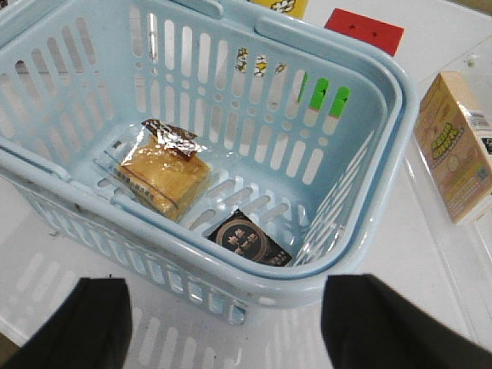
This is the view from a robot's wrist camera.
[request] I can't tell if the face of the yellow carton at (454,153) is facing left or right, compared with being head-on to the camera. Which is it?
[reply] Left
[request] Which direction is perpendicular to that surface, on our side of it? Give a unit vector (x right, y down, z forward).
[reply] x=-0.99, y=0.01, z=-0.15
